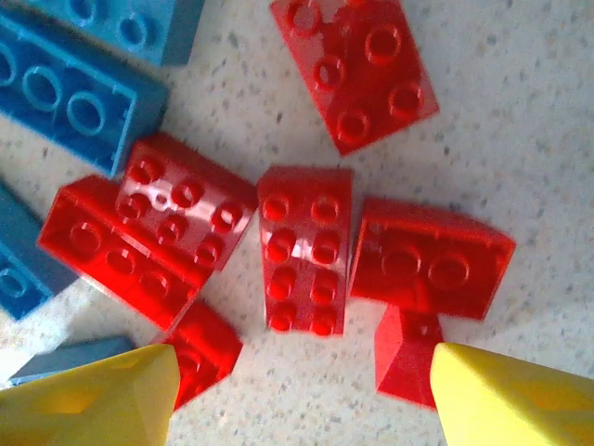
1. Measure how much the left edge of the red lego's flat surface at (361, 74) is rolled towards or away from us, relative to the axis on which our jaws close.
away by 10 degrees
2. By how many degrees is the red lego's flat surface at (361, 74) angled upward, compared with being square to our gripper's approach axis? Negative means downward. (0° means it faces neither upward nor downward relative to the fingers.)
-1
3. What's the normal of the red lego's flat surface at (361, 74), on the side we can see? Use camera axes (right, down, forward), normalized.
x=-0.18, y=0.44, z=-0.88
